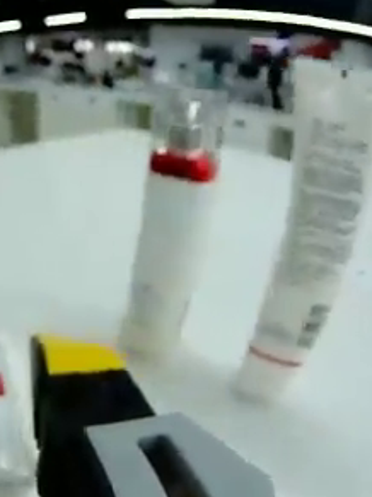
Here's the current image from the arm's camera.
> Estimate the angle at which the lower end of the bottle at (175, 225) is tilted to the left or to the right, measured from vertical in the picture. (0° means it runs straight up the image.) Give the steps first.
Ends: lower (142, 358); upper (188, 88)
Result: 10° left.
